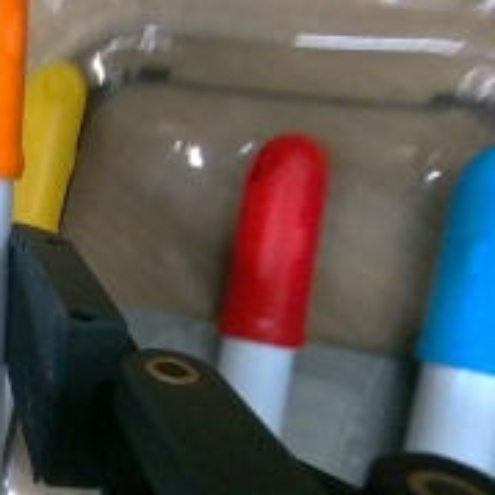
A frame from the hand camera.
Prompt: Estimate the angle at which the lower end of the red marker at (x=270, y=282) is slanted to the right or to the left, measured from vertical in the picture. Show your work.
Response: Ends: lower (x=245, y=425); upper (x=294, y=136)
Result: To the left by 10 degrees.

